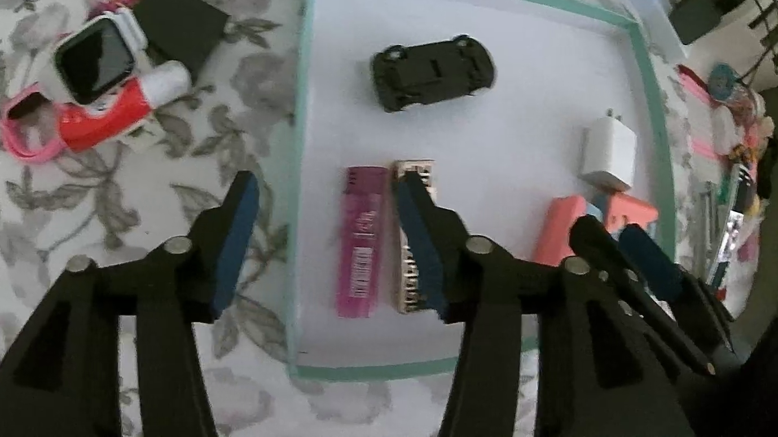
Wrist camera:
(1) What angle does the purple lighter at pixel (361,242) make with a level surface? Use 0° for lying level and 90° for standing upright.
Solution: 0 degrees
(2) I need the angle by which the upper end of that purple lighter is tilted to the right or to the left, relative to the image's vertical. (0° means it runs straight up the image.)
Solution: 6 degrees right
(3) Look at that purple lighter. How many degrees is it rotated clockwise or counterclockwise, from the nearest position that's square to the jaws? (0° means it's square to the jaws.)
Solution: 7 degrees CW
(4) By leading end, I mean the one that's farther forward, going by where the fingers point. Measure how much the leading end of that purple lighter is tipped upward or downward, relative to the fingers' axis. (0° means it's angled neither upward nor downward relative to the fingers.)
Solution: 54 degrees up
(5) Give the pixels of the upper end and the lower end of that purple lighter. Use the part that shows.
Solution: (368,166) and (353,318)
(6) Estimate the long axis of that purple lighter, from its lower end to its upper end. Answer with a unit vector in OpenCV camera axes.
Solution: (0.07, -1.00, 0.02)
